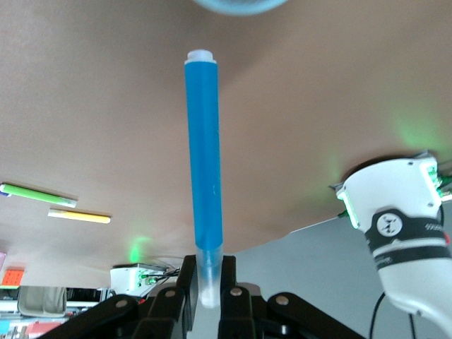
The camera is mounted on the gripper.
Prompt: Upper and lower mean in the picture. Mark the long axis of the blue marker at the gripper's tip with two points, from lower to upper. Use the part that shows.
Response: 211,307 and 200,50

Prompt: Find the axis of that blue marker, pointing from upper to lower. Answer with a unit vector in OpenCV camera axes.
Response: [0.02, 0.97, 0.24]

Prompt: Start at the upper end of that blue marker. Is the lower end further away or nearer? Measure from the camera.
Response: Further away

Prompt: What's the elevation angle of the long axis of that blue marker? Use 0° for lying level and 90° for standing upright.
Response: 45 degrees

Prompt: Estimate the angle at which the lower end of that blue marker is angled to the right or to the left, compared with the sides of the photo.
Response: 3 degrees right

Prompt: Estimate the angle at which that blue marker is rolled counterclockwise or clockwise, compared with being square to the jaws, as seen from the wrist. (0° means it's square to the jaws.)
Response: 1 degree CCW

